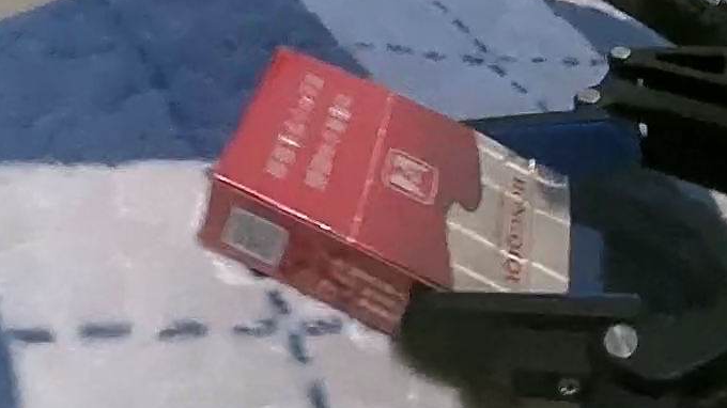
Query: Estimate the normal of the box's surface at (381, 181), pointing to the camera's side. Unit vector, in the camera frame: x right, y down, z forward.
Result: x=0.34, y=-0.67, z=-0.66
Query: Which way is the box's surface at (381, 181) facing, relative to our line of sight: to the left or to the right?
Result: to the right
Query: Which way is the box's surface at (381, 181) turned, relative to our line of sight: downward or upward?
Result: upward
